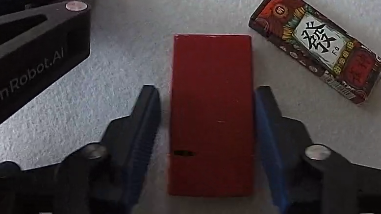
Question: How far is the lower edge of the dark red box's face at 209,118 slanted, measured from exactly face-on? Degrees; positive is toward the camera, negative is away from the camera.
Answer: 6

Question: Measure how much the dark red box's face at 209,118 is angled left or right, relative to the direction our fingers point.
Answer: 1 deg left

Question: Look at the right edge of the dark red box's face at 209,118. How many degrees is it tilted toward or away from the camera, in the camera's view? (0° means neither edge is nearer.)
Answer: 0 deg

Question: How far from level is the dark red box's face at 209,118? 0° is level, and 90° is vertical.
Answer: 1 deg

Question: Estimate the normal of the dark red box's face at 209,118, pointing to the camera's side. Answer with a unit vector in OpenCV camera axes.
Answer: x=-0.06, y=-0.14, z=-0.99

